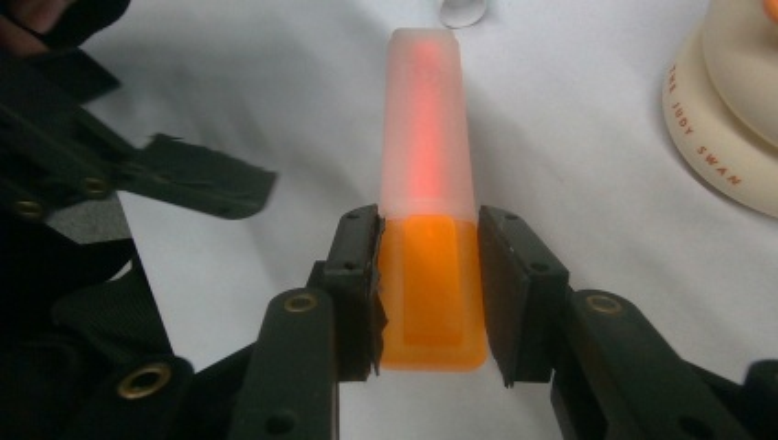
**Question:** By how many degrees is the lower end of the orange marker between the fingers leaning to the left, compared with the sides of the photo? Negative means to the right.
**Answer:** -3

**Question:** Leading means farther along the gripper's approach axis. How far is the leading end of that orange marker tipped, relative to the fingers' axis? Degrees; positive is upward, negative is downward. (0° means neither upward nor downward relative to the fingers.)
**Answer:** 43

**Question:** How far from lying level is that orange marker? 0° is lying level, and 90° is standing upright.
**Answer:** 9 deg

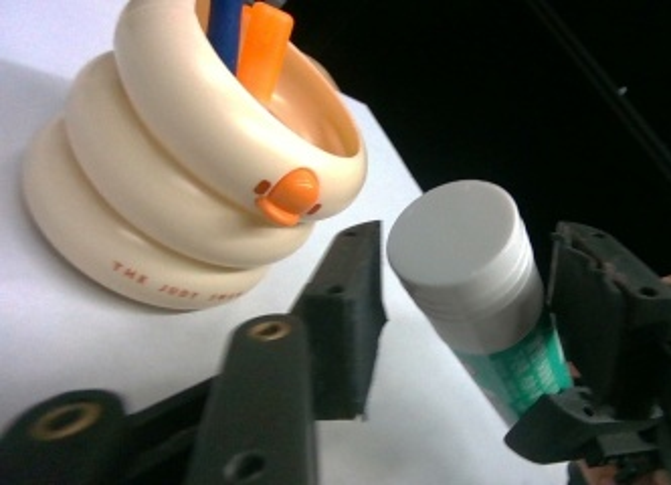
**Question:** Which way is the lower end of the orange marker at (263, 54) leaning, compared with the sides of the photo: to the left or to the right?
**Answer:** to the left

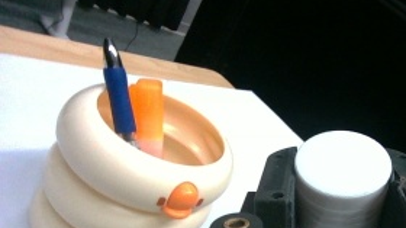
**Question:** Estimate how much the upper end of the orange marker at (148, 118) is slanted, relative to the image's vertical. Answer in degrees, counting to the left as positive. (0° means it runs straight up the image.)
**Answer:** 2

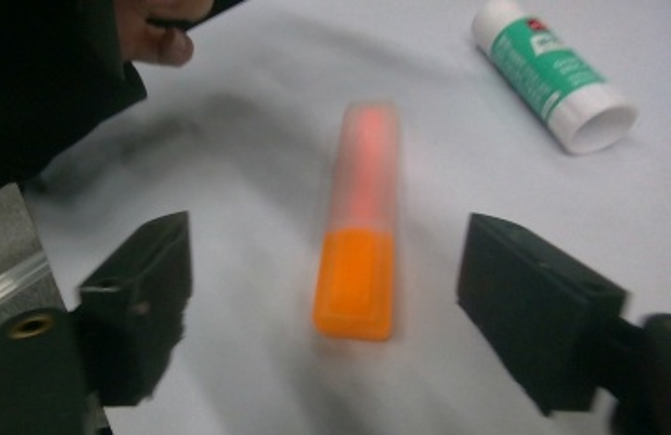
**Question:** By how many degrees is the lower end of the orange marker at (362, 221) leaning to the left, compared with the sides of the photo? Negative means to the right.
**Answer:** 7

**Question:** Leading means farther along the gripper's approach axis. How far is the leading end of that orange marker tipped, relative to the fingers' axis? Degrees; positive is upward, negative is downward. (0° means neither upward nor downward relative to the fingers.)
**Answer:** 35

